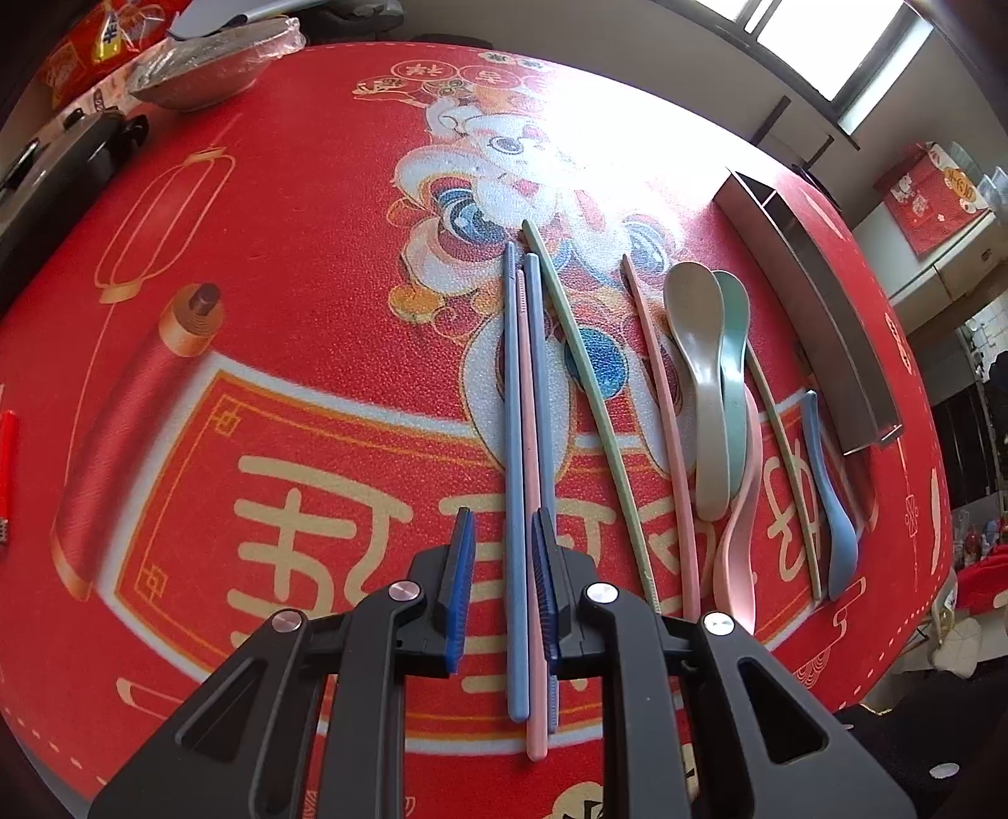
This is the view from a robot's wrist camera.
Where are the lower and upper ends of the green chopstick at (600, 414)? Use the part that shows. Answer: (655, 614) and (526, 219)
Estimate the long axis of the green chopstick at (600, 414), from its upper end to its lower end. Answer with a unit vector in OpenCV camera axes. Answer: x=0.24, y=0.92, z=-0.31
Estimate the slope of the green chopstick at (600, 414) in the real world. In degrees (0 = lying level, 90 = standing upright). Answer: 0°
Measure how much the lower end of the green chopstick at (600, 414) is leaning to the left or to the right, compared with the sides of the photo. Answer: Right by 18°
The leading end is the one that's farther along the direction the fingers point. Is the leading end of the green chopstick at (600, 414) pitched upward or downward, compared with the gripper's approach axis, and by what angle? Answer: Up by 57°
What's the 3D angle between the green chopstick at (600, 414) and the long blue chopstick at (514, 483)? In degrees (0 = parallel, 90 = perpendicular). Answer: 14°
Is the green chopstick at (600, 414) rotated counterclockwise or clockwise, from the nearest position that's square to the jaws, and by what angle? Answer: CCW by 16°
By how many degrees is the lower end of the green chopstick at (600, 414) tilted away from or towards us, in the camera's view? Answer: Towards by 18°
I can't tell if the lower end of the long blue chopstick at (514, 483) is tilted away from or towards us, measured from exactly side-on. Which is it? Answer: Towards
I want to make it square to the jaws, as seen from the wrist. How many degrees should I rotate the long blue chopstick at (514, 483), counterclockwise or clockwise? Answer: Turn it CW by 1°
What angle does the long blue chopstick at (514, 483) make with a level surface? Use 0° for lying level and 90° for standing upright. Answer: 1°
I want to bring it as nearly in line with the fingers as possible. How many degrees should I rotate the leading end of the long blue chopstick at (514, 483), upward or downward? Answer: Turn it down by 53°
